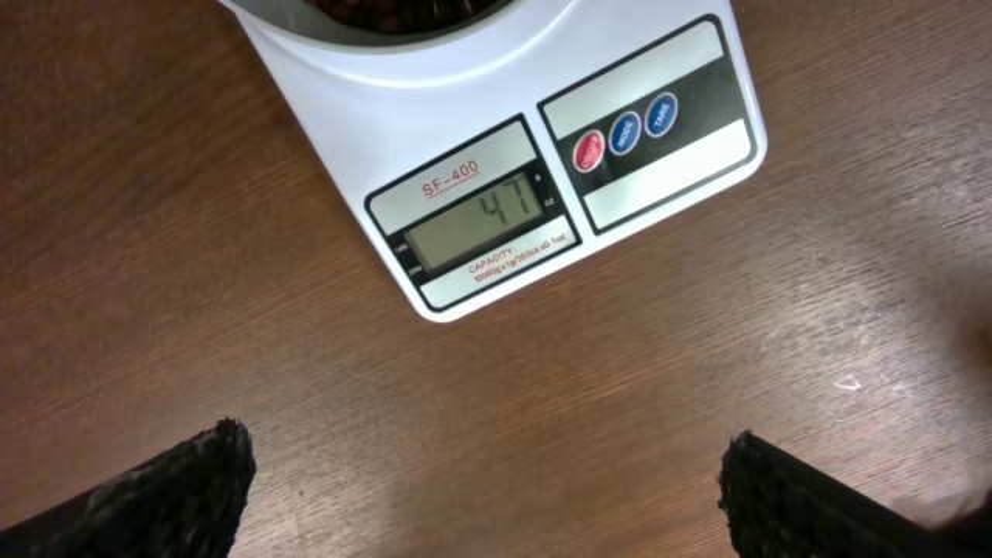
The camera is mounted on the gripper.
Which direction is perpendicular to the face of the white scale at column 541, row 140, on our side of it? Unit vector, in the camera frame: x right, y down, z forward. x=0.03, y=0.37, z=-0.93
